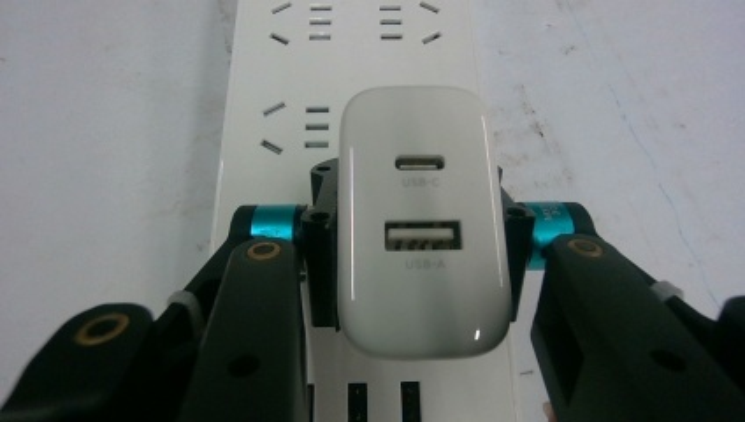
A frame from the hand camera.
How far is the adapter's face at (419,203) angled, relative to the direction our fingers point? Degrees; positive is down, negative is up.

-36

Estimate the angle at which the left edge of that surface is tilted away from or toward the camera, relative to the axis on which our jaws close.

0 deg

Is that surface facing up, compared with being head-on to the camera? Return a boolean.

True

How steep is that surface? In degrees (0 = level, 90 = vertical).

1 deg

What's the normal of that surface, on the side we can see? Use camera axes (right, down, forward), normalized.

(0.00, -0.30, -0.95)

